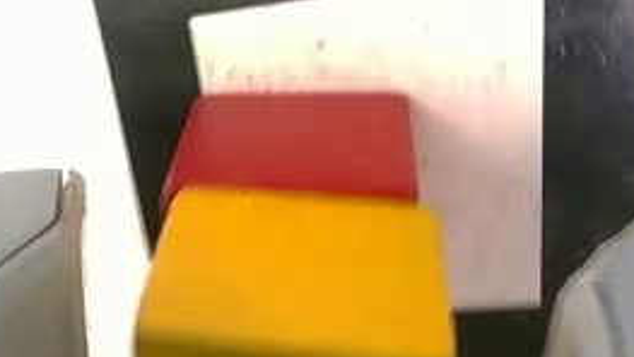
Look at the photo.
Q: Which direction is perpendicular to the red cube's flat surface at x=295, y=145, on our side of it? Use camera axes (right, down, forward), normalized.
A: [0.01, -0.87, -0.49]
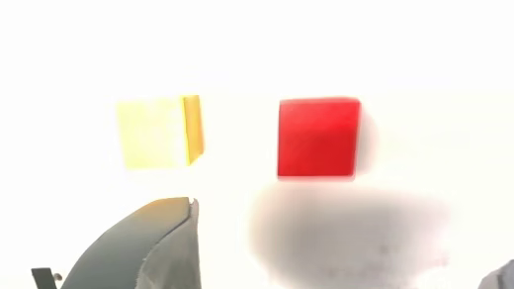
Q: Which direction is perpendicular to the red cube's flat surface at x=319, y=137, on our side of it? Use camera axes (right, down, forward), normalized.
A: [-0.01, 0.14, -0.99]
